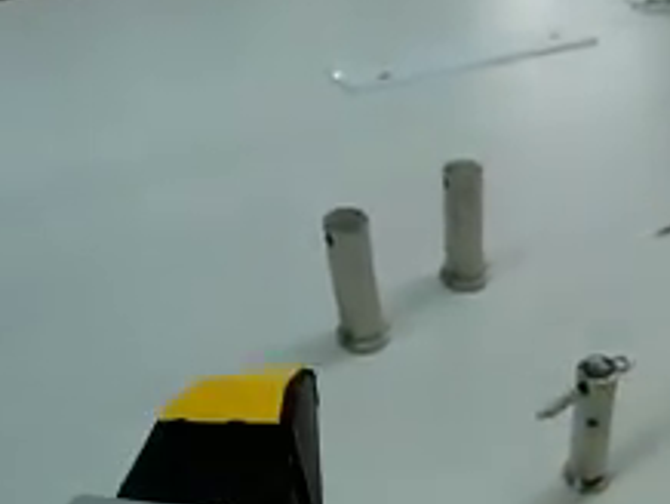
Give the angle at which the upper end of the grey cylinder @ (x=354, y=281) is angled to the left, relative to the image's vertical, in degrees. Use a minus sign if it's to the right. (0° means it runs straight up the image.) 9
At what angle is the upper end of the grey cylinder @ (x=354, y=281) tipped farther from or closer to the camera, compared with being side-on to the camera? 38 degrees closer
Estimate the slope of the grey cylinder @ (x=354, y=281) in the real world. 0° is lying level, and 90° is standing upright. 89 degrees
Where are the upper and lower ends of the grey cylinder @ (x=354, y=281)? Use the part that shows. (x=344, y=209) and (x=367, y=352)
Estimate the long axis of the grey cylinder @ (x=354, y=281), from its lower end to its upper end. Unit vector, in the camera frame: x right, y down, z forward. [-0.11, -0.81, -0.57]
